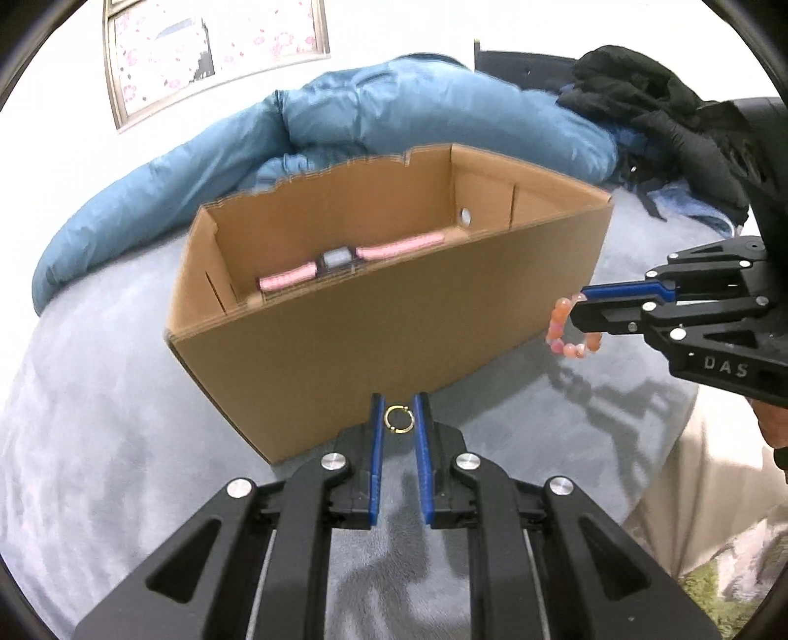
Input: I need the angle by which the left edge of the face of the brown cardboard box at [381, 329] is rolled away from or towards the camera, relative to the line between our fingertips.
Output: 27° towards the camera
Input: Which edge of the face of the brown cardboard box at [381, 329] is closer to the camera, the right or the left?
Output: The left edge
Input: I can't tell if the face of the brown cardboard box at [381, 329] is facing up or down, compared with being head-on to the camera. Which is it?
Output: Down
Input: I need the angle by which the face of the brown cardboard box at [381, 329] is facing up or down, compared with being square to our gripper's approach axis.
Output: 29° down
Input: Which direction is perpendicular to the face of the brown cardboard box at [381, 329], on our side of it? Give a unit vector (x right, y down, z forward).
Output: [0.46, 0.60, -0.65]
